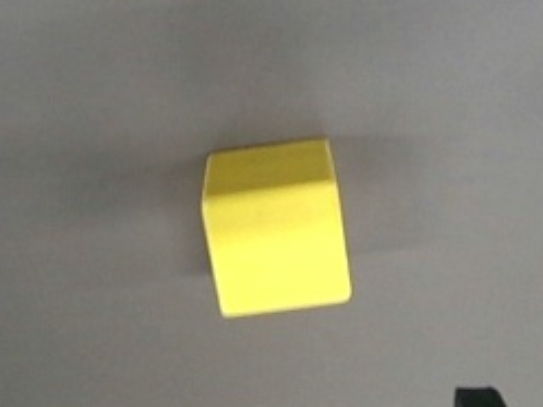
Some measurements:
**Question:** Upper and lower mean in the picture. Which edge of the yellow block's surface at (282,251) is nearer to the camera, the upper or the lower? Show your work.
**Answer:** Normal (right, down, forward): x=-0.01, y=0.41, z=-0.91
Result: The upper edge

